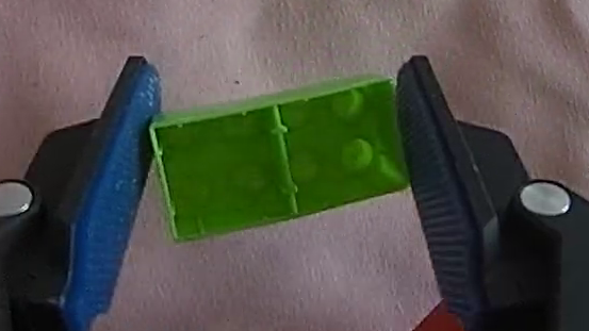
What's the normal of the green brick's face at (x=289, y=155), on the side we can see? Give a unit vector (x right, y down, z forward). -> [0.19, 0.14, -0.97]
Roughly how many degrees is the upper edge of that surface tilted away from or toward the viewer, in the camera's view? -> toward the viewer by 8°
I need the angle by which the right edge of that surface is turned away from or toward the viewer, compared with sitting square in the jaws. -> away from the viewer by 9°
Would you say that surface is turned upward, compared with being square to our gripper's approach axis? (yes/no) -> yes
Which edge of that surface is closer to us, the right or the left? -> the left edge
